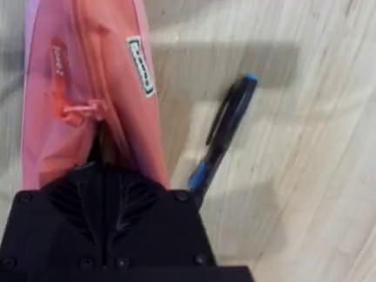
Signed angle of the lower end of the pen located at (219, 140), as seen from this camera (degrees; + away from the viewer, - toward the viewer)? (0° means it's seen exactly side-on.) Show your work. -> Ends: lower (191, 203); upper (249, 73)
Axis, upper to lower (right, down, forward): x=-0.36, y=0.91, z=0.22
Result: 12
